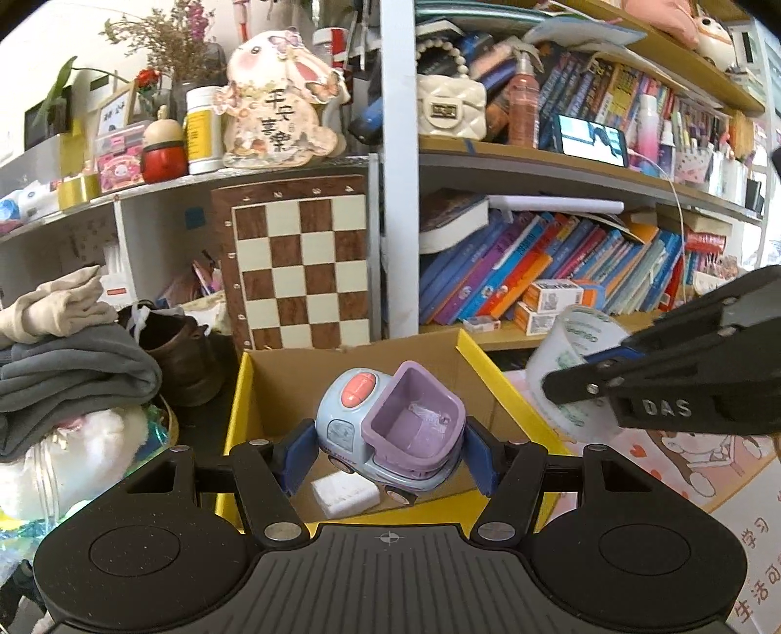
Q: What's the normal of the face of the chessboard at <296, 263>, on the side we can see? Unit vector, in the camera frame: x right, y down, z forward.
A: x=0.16, y=0.39, z=-0.91
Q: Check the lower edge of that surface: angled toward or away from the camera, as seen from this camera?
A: away
